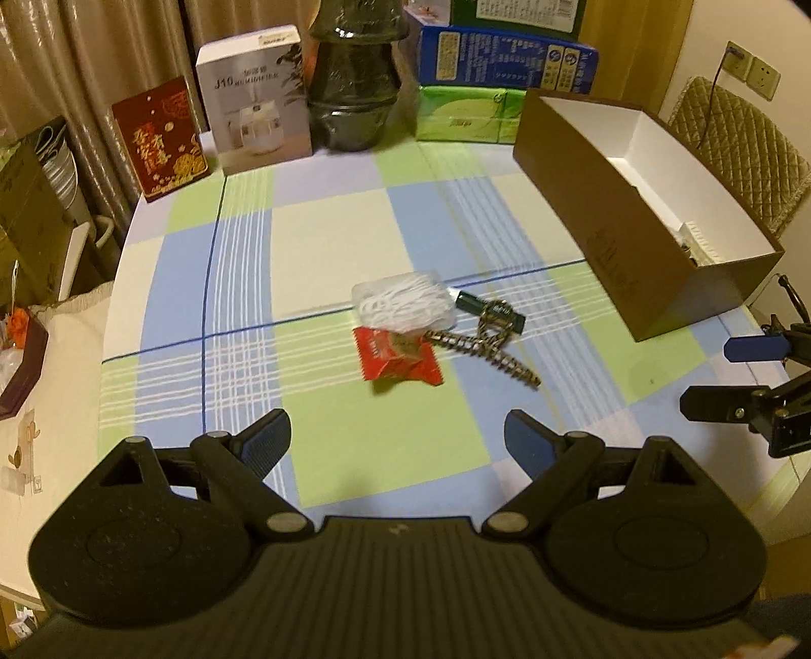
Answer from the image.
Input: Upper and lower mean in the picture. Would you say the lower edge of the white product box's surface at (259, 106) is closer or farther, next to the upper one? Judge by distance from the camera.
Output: farther
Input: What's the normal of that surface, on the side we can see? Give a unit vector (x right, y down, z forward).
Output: (0.33, 0.80, -0.50)
